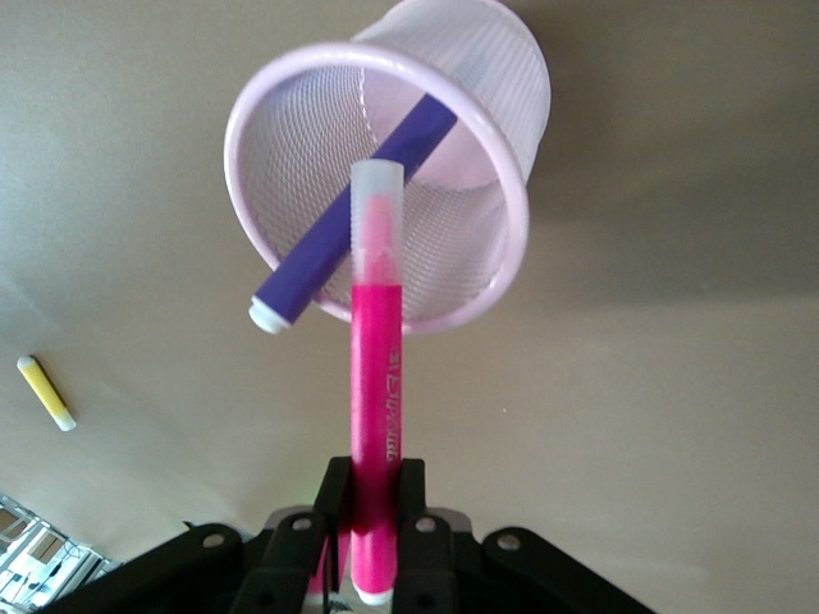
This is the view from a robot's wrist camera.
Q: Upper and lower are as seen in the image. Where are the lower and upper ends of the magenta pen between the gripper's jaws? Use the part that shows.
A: column 374, row 604 and column 378, row 160
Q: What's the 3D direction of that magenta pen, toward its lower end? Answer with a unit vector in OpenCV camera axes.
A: (-0.01, 1.00, 0.06)
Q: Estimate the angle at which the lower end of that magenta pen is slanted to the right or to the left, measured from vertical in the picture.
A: 1° to the left
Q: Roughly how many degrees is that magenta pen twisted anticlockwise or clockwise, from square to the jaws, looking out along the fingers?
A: 2° clockwise
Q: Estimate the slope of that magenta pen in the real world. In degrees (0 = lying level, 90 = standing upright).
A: 37°
